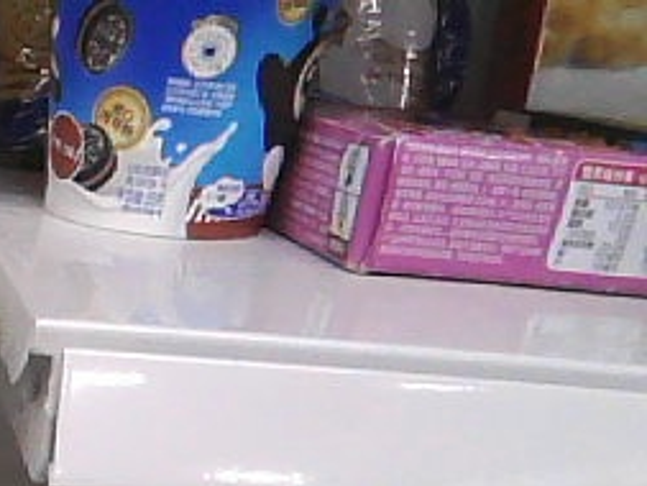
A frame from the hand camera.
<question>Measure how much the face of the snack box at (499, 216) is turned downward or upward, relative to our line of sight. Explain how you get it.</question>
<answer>Normal (right, down, forward): [0.30, 0.17, -0.94]
Result: 10 degrees downward.</answer>
